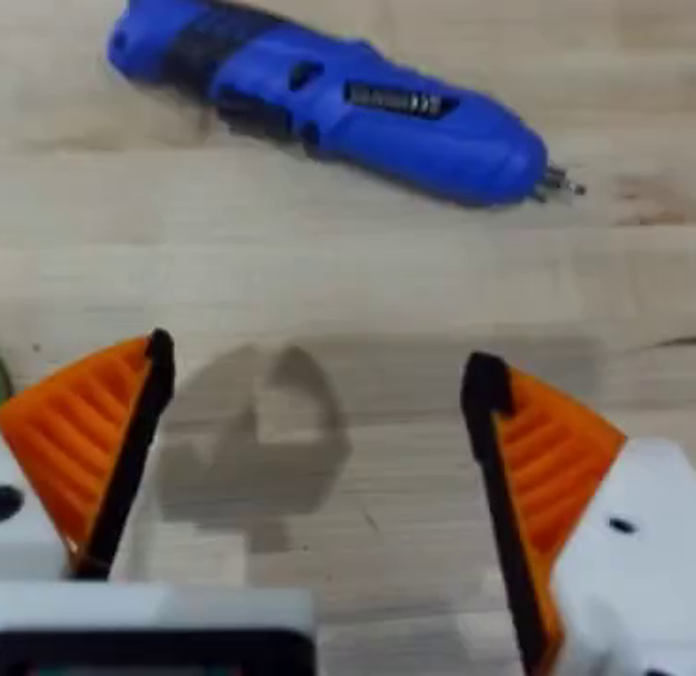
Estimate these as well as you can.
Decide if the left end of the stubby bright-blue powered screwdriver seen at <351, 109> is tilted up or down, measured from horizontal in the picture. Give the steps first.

Ends: left <112, 25>; right <585, 190>
Result: up

